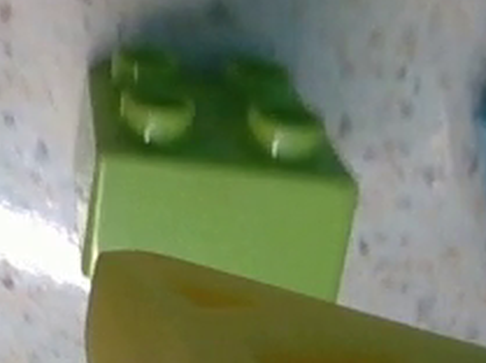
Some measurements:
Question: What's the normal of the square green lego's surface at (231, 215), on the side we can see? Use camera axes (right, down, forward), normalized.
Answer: [0.17, 0.43, -0.89]

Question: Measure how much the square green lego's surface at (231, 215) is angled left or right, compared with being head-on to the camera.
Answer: 10 deg right.

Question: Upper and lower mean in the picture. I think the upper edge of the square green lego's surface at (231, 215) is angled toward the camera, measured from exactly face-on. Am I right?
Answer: Yes.

